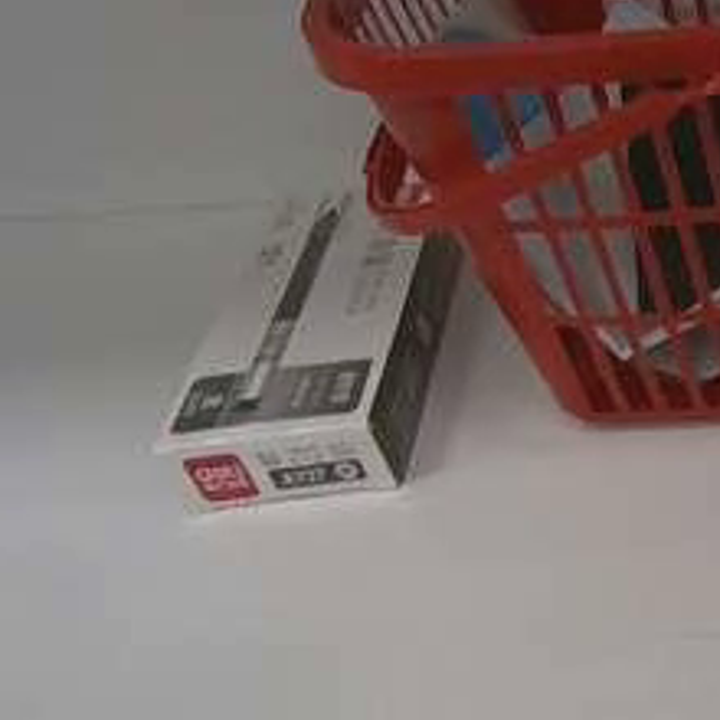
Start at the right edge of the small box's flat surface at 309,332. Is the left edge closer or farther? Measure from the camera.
farther

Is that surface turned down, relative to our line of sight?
no

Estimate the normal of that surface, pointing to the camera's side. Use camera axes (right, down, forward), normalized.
[-0.34, -0.81, -0.49]

